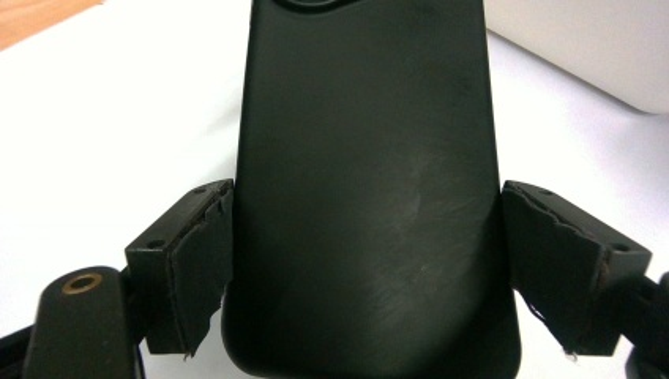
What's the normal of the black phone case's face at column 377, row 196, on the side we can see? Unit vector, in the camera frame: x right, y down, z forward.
[0.03, -0.24, -0.97]

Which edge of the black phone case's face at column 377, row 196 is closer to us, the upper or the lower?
The lower edge

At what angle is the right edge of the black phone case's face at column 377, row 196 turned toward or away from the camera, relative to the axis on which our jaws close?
Away from the camera by 2 deg

